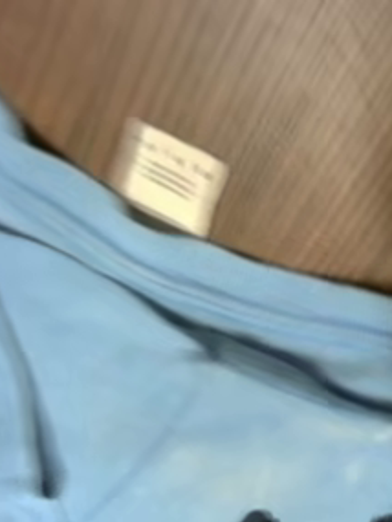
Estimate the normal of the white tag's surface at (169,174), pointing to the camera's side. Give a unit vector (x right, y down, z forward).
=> x=-0.35, y=0.38, z=-0.86
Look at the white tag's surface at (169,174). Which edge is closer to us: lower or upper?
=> the upper edge
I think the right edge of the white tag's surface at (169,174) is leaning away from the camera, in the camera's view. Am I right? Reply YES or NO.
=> NO
